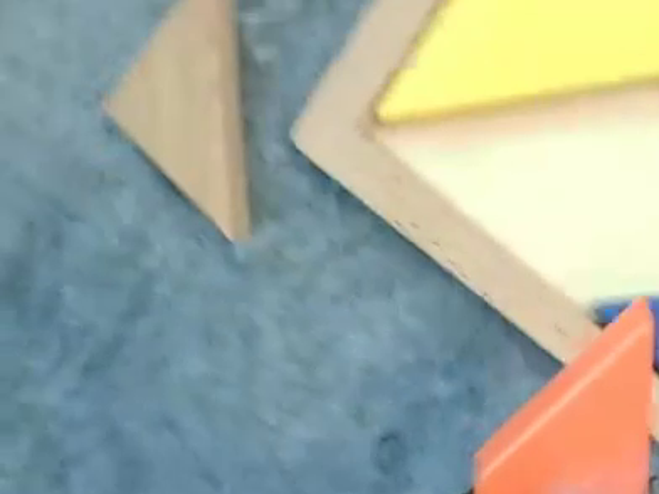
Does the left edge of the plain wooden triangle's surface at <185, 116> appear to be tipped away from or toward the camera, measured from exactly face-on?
Away from the camera.
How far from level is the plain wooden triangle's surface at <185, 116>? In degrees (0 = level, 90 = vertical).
1 deg.
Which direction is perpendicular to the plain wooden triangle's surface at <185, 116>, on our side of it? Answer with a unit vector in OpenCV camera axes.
(-0.42, 0.01, -0.91)
